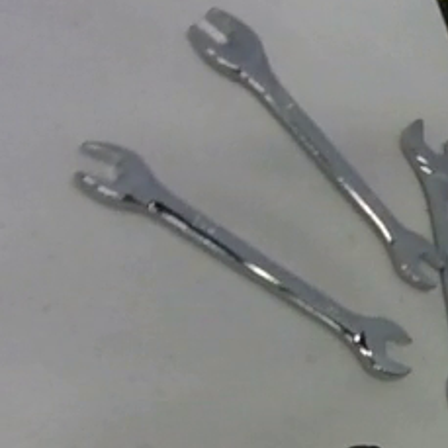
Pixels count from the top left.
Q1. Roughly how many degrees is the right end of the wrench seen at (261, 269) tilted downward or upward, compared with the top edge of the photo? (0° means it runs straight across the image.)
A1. 32° downward

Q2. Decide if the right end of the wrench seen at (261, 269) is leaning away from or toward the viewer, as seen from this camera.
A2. away from the viewer

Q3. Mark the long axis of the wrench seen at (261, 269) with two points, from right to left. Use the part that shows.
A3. (412, 365) and (77, 152)

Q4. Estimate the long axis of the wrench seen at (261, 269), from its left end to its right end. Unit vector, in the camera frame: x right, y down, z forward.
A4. (0.82, 0.57, 0.09)

